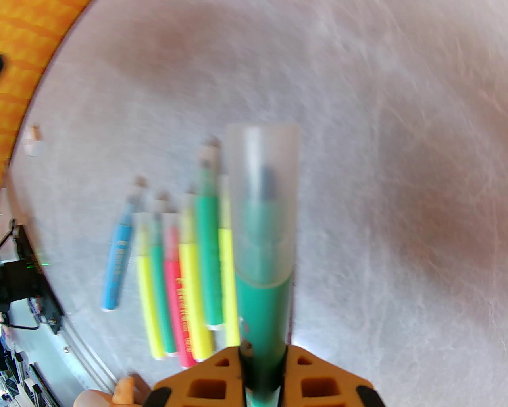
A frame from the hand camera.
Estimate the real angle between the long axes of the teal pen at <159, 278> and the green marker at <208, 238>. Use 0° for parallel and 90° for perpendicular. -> 1°
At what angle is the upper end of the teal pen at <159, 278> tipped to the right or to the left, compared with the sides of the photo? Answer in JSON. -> {"direction": "left", "degrees": 5}
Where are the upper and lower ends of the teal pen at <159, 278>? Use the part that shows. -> <155, 199> and <169, 355>
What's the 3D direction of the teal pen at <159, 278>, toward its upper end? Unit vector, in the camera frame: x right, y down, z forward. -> [-0.06, -0.99, 0.14]
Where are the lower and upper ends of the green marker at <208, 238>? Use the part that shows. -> <214, 330> and <206, 145>
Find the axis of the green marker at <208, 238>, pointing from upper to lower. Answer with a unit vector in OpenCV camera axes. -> [0.05, 0.99, -0.15]
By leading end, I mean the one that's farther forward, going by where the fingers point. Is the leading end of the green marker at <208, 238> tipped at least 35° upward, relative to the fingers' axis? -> yep
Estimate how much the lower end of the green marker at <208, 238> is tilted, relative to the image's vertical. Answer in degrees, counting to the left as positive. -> -2
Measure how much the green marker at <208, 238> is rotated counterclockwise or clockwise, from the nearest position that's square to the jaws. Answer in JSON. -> {"direction": "CCW", "degrees": 3}
